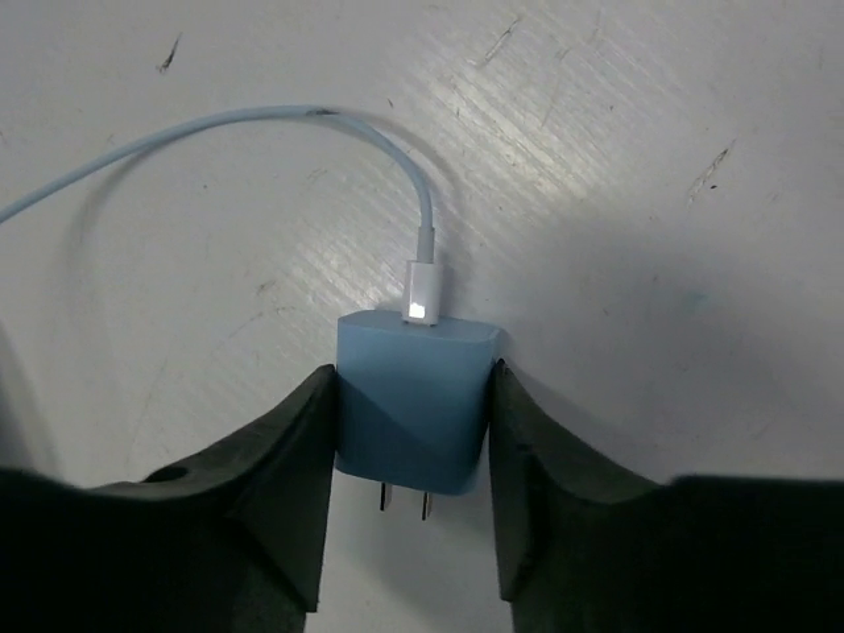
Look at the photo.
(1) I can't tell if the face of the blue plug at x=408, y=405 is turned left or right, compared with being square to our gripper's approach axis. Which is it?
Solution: left
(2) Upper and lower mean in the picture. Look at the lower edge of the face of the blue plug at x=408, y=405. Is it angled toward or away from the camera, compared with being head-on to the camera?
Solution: away from the camera
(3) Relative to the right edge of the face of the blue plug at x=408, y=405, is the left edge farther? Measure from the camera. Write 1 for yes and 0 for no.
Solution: 1
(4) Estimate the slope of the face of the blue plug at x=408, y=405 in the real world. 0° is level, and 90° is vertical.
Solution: 4 degrees
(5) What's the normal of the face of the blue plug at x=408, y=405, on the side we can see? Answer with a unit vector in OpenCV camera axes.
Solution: (-0.21, 0.16, -0.97)
